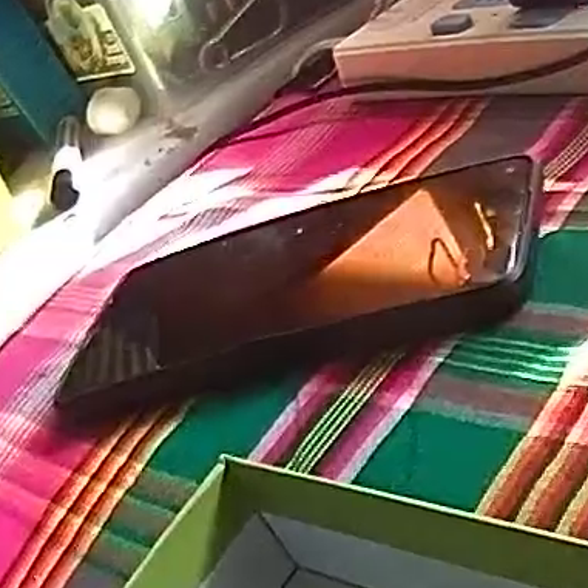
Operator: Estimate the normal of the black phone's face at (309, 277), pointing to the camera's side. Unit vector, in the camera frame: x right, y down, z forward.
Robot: (-0.42, -0.78, -0.47)
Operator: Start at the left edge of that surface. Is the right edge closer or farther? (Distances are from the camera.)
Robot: closer
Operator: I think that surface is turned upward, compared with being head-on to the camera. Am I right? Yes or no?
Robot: yes
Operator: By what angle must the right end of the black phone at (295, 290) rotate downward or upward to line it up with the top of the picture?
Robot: turn it 18° downward
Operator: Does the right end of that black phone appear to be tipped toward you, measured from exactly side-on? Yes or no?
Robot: yes
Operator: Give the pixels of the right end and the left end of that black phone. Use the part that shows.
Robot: (551, 219) and (47, 379)
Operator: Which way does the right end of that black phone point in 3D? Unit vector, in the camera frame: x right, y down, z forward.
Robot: (0.89, -0.25, -0.38)
